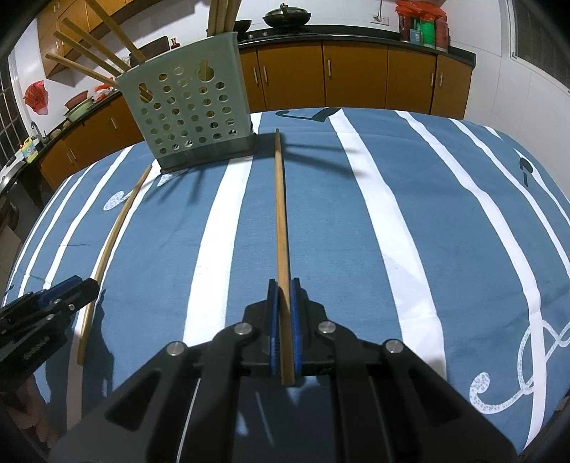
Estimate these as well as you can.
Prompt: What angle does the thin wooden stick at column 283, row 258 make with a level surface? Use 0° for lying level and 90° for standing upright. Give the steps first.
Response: Ends: upper column 277, row 129; lower column 288, row 386
Axis, lower to upper (right, down, forward): x=-0.04, y=-0.76, z=0.65
Up: x=-0.10, y=-0.63, z=-0.77
Result: 1°.

